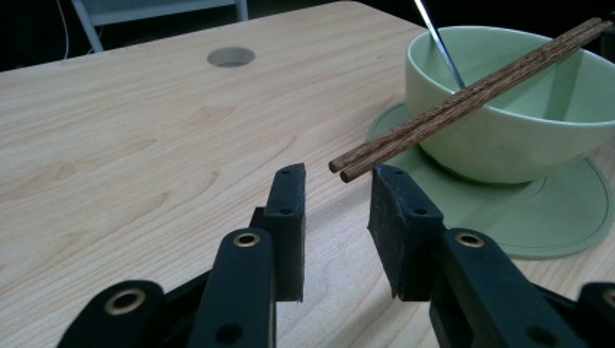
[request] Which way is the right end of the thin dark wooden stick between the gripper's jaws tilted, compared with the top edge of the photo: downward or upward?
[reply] Upward.
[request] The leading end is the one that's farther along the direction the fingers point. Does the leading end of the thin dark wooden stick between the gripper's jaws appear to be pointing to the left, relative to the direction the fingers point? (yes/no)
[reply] No.
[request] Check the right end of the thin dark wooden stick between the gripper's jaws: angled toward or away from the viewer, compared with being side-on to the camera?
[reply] Away from the viewer.
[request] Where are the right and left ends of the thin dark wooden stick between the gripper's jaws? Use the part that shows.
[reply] (609, 19) and (334, 176)
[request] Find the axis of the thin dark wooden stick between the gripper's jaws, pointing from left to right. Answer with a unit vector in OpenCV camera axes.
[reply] x=0.79, y=-0.43, z=0.43
